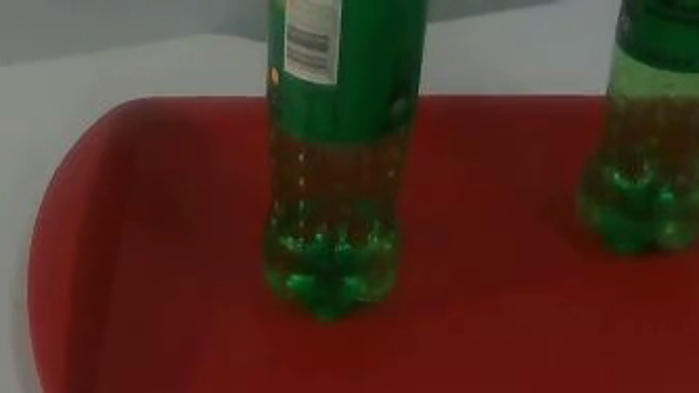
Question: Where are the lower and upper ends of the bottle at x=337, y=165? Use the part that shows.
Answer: x=326, y=318 and x=349, y=0

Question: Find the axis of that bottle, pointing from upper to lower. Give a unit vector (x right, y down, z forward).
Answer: [-0.05, 0.76, 0.65]

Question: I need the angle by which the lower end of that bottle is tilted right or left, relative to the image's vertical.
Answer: 4 degrees left

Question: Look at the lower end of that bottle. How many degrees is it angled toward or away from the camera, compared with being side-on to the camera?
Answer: 40 degrees away from the camera

